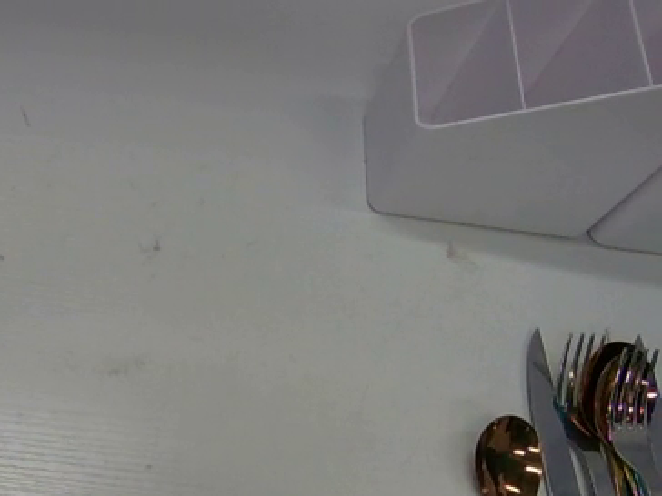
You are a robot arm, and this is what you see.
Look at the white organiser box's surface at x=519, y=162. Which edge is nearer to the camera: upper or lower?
upper
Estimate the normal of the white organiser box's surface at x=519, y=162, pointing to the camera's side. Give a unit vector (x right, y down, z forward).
x=0.03, y=0.79, z=-0.61
